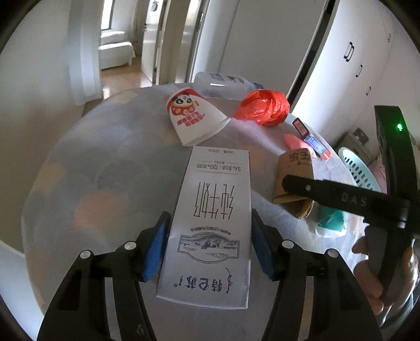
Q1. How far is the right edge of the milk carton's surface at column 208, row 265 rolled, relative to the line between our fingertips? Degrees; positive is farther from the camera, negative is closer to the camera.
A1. -1

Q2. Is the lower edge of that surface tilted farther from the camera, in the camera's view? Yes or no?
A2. No.

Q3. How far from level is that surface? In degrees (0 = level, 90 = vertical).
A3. 16 degrees.

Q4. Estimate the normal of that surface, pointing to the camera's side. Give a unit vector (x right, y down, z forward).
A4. x=0.00, y=-0.74, z=-0.67

